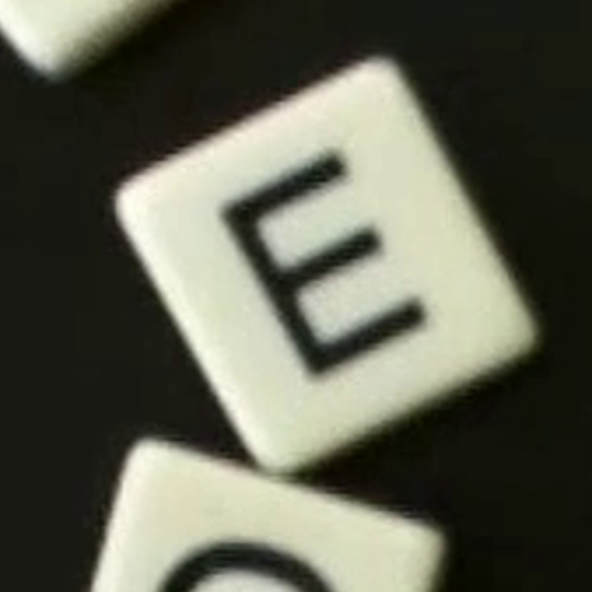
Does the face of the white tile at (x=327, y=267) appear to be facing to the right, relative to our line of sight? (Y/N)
N
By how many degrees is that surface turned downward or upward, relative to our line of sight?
up by 3 deg
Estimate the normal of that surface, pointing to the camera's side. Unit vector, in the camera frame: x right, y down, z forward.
(-0.22, -0.05, -0.97)
